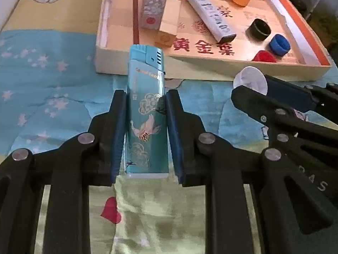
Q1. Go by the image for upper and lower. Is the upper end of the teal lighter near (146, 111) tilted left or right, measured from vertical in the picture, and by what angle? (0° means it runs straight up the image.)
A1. 0 degrees.

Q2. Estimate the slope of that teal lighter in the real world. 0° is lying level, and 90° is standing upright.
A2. 9 degrees.

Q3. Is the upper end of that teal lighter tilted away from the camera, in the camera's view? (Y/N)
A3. Y

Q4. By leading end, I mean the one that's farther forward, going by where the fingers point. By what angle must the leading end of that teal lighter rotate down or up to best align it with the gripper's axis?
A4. Turn it 39 degrees down.

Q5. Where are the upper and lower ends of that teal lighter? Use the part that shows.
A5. (146, 44) and (145, 178)

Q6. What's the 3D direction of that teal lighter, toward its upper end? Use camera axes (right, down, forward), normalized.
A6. [-0.04, -0.97, 0.23]

